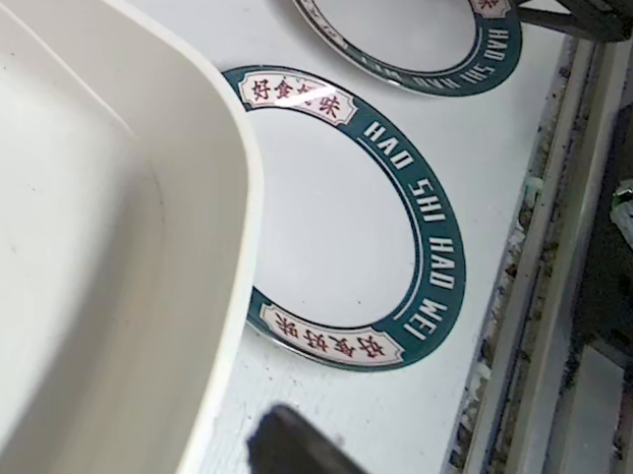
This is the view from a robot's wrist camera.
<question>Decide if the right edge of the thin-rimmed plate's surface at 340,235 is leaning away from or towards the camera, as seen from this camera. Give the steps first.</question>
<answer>Normal (right, down, forward): x=0.49, y=-0.35, z=-0.80
Result: away</answer>
